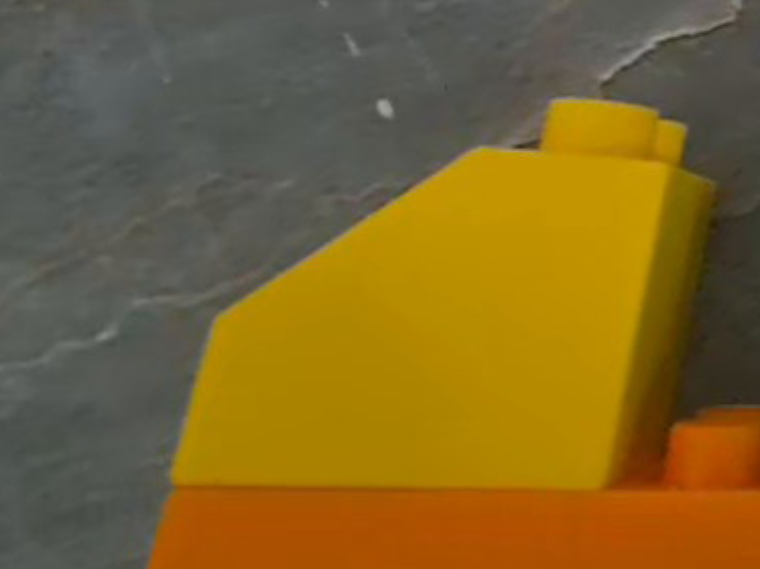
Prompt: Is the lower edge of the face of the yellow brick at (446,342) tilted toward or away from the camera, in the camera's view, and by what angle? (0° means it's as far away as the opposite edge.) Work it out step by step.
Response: Normal (right, down, forward): x=-0.28, y=-0.07, z=-0.96
Result: toward by 2°

